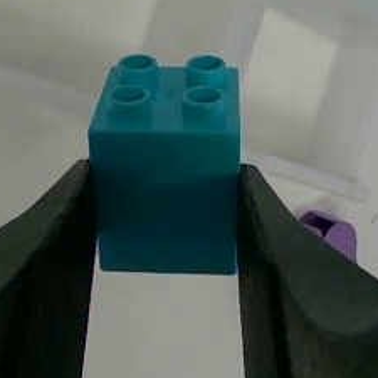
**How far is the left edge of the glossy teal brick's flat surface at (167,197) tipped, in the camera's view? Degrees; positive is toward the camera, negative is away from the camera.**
-5

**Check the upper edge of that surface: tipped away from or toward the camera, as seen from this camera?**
Toward

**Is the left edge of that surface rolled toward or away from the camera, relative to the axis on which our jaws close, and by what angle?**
Away by 1°

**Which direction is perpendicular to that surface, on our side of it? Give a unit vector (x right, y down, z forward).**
[-0.04, 0.59, -0.81]

